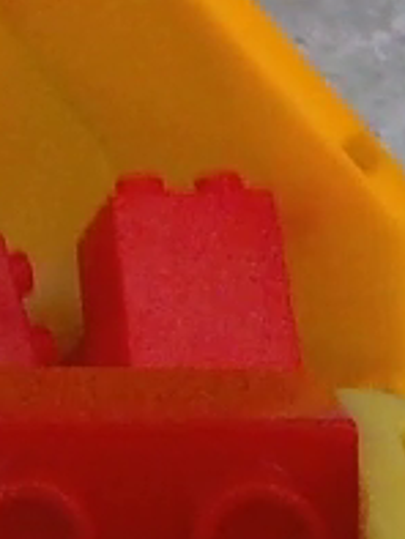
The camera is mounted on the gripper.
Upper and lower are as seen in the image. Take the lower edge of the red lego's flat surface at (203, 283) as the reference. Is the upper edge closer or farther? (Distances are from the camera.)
farther
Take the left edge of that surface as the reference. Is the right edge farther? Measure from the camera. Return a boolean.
true
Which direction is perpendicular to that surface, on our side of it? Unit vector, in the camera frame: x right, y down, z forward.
x=0.33, y=-0.30, z=-0.89
